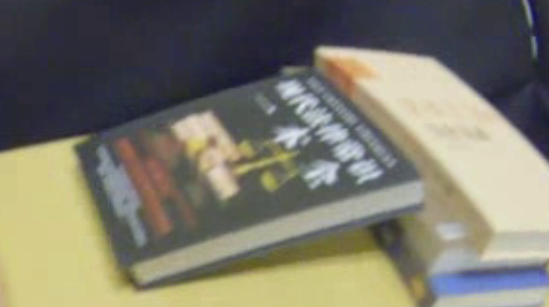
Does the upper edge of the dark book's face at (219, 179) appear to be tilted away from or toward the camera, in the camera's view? Away.
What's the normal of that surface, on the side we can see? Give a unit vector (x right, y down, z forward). (-0.14, -0.69, -0.71)
